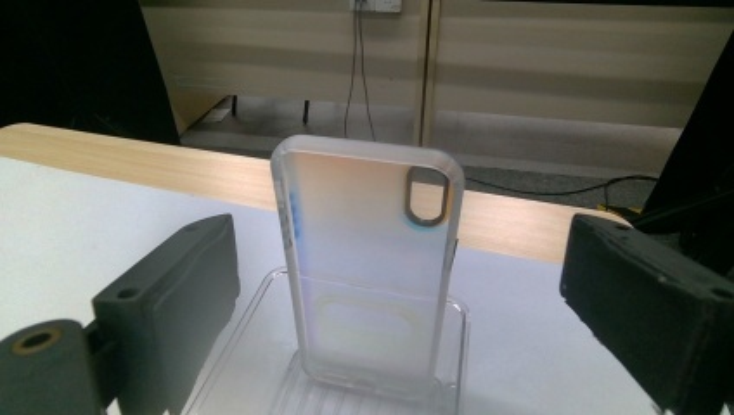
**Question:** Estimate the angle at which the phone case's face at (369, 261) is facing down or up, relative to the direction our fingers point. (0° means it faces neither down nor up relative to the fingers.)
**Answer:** 19° down

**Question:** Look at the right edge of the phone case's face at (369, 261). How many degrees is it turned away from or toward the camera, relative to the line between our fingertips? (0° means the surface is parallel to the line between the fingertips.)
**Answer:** 13° toward the camera

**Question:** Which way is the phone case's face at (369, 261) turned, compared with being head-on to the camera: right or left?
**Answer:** left

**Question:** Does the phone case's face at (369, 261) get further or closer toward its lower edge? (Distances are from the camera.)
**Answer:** further

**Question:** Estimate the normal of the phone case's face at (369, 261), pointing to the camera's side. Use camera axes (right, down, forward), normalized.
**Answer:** [-0.21, 0.59, -0.78]

